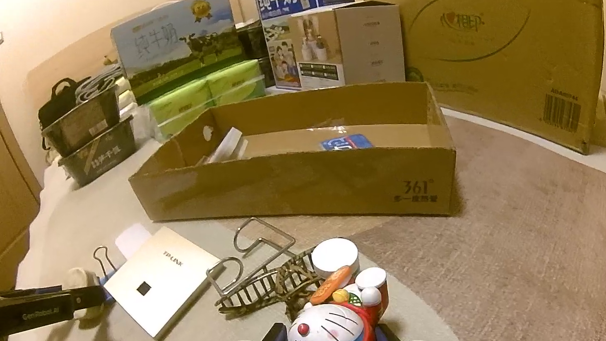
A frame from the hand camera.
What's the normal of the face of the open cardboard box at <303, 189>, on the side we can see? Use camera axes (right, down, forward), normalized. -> x=-0.22, y=0.53, z=-0.82
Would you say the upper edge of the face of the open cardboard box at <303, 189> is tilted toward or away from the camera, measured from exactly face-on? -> Toward the camera
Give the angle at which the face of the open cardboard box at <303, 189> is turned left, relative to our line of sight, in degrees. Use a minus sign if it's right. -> 16
